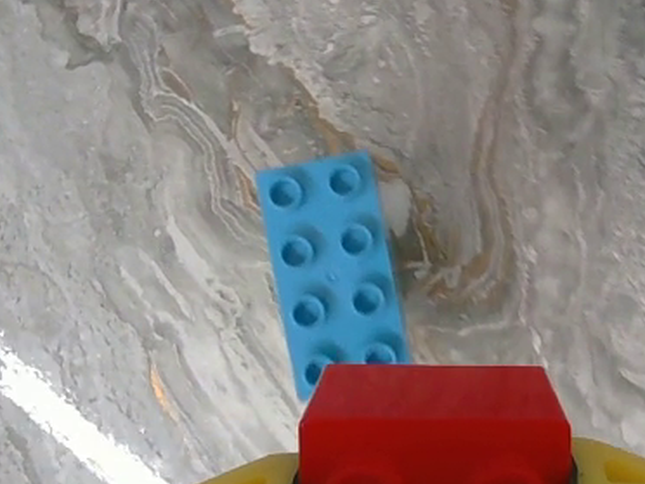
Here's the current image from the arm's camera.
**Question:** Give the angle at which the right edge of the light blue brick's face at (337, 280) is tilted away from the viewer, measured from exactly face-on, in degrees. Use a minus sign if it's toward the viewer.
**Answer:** -6

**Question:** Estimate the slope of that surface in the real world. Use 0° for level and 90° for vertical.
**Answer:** 0 degrees

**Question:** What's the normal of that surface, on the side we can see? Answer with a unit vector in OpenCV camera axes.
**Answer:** [-0.12, -0.02, -0.99]

